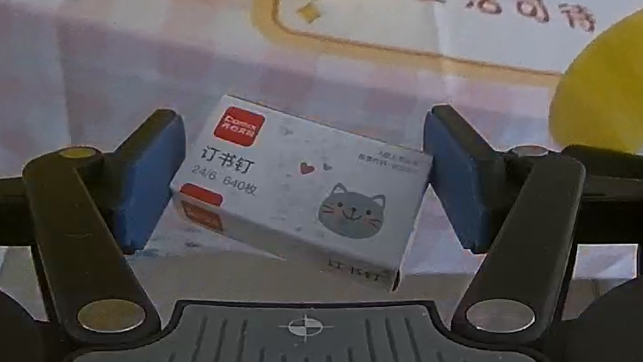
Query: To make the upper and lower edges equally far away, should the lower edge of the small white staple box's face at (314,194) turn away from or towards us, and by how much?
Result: Turn it 27° away from us
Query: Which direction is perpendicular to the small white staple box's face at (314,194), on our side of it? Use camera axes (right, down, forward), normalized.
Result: (0.03, -0.47, -0.88)
